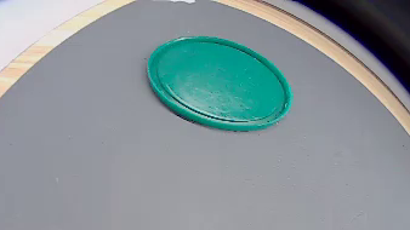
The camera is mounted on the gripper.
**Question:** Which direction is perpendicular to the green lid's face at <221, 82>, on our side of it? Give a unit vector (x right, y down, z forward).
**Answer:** (0.12, -0.52, -0.84)

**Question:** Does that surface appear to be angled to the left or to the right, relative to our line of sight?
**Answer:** To the right.

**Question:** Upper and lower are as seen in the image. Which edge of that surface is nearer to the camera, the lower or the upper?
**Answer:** The lower edge.

